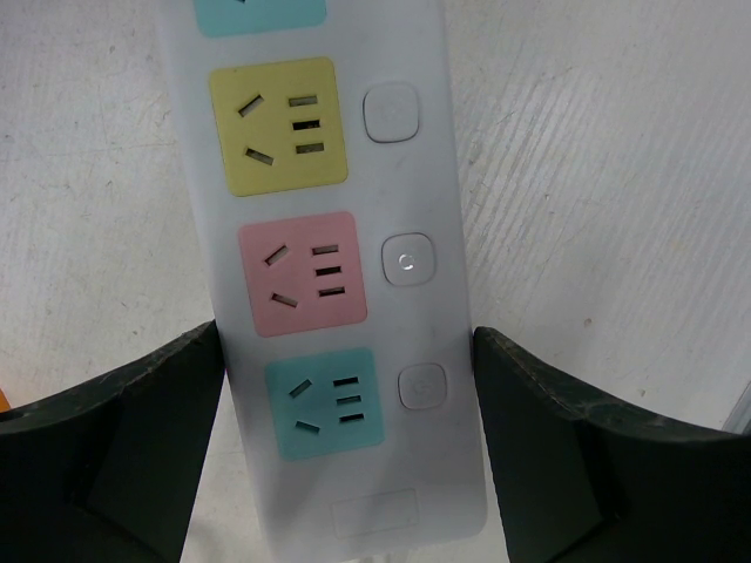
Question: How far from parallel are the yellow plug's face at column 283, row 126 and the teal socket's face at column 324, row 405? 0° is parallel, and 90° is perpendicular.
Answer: 2°

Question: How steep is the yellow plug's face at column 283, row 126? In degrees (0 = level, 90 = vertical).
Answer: 5°

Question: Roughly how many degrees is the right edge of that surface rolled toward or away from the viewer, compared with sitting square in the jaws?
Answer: Away by 4°

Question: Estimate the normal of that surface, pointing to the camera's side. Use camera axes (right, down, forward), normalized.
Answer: (0.07, 0.20, -0.98)

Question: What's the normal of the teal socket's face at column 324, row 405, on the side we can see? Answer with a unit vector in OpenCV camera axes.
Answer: (0.10, 0.19, -0.98)

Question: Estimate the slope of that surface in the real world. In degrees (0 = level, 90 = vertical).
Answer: 7°

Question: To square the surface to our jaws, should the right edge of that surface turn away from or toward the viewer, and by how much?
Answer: Turn it toward the viewer by 5°

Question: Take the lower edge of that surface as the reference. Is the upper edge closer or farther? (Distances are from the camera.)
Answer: Closer

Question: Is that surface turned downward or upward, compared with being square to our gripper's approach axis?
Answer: Up

